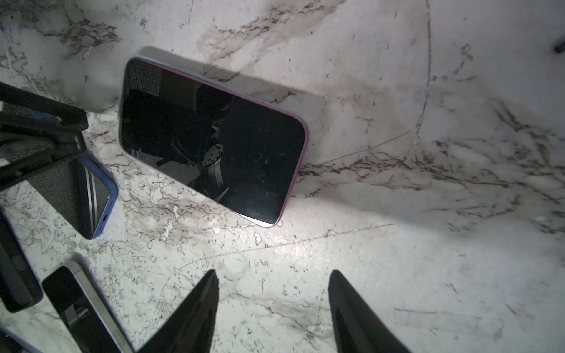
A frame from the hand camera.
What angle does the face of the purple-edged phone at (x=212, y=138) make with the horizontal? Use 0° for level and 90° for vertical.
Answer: 3°.
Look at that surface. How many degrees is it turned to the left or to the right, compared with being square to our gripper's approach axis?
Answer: 19° left.
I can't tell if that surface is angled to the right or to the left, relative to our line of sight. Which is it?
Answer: Left.
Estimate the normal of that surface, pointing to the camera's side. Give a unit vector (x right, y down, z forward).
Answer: x=-0.28, y=0.22, z=-0.94
